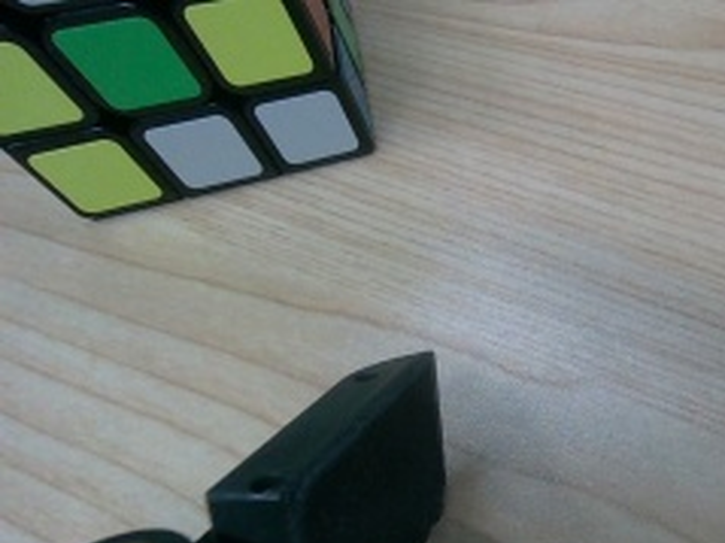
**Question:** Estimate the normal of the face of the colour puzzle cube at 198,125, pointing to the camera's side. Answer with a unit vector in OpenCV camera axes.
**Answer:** x=0.09, y=0.74, z=-0.66

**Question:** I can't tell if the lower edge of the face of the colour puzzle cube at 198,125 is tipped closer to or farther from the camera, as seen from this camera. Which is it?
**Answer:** farther

